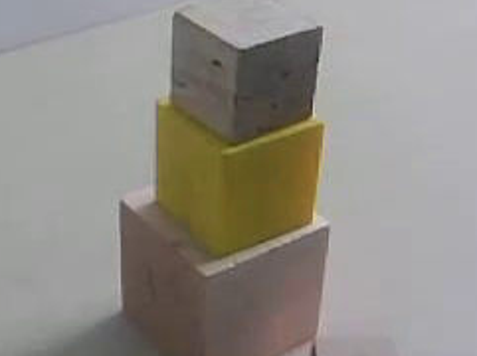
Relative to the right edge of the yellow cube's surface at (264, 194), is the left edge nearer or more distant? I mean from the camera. Nearer
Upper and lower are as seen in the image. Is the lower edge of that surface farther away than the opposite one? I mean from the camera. Yes
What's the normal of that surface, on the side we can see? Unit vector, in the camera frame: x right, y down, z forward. x=0.55, y=0.47, z=-0.69
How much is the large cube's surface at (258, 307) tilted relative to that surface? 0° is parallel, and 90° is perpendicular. 3°
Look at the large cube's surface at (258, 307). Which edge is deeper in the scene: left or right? The right edge
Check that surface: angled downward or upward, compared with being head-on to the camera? Downward
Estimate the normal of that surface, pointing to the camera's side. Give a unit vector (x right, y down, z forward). x=0.60, y=0.44, z=-0.67
